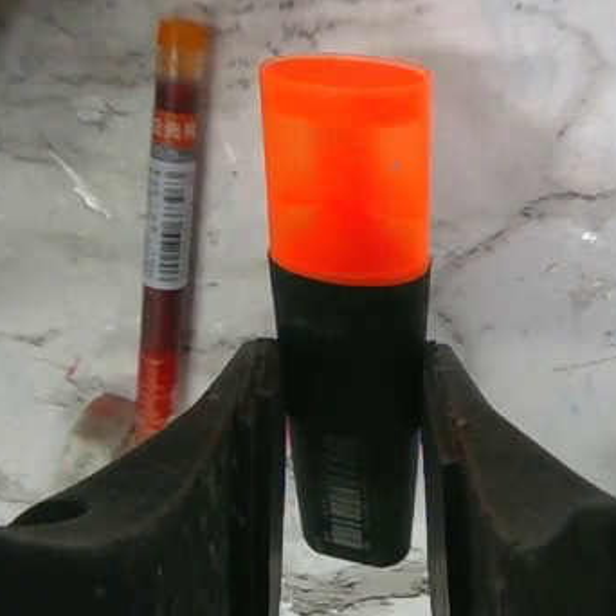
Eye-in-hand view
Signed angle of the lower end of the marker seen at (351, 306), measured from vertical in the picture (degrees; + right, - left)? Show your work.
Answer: Ends: lower (357, 566); upper (345, 54)
Result: 1
